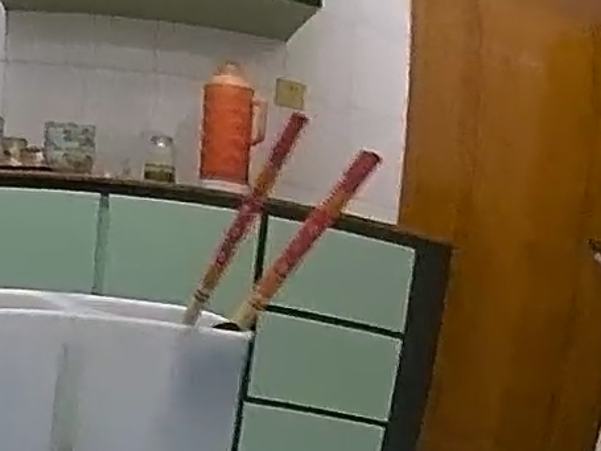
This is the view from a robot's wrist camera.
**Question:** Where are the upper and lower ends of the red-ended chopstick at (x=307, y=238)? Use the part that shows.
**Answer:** (x=375, y=152) and (x=237, y=325)

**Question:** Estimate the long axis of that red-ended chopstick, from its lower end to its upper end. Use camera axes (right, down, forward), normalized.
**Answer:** (0.61, -0.79, -0.04)

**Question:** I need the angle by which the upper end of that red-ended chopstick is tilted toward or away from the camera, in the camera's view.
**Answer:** toward by 3°

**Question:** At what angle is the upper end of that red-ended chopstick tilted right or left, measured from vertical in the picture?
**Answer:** right by 38°

